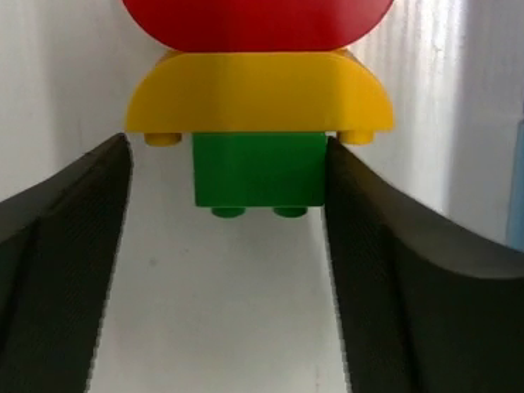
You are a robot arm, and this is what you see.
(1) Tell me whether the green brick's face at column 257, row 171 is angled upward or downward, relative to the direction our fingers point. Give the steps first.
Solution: Normal (right, down, forward): [0.00, 0.42, -0.91]
Fingers: [-0.01, -0.88, 0.47]
Result: up
